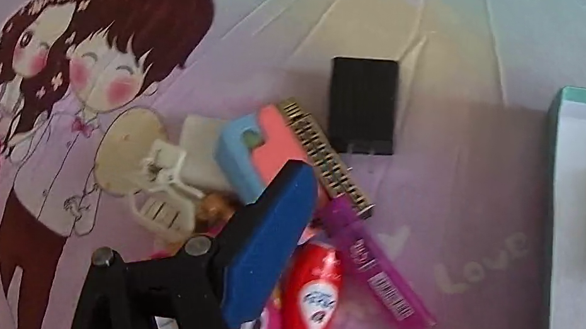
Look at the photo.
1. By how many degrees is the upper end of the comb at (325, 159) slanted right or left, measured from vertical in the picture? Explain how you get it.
Ends: upper (285, 97); lower (368, 218)
Result: left by 34°
